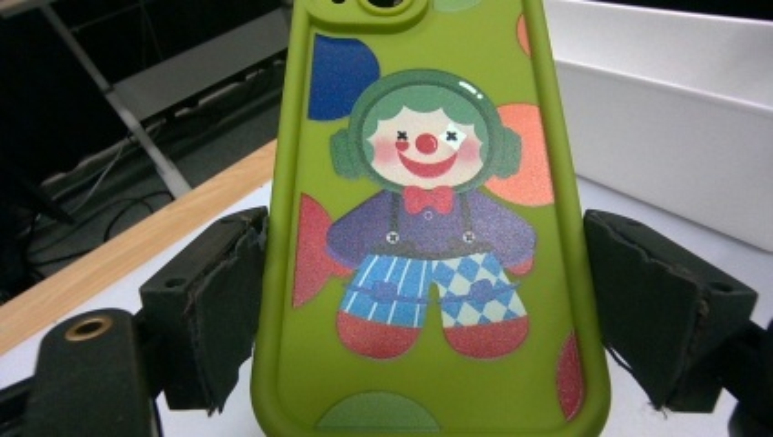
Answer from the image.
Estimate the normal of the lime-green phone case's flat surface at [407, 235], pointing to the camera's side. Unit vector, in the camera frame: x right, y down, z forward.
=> x=0.02, y=-0.33, z=-0.94
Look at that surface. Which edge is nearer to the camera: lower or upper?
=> the lower edge
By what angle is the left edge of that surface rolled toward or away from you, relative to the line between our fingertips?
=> 1 degree toward me
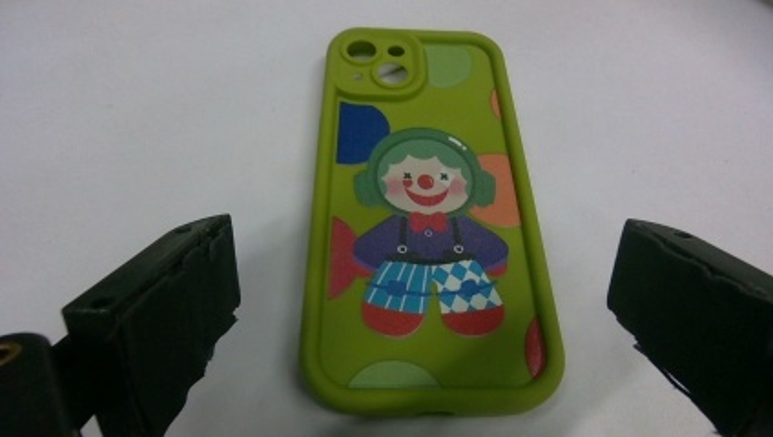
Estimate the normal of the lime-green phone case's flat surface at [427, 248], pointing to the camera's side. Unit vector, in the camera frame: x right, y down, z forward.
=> x=0.05, y=-0.45, z=-0.89
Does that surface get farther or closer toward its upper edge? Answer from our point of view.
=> farther
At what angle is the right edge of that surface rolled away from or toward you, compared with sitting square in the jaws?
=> 3 degrees away from me
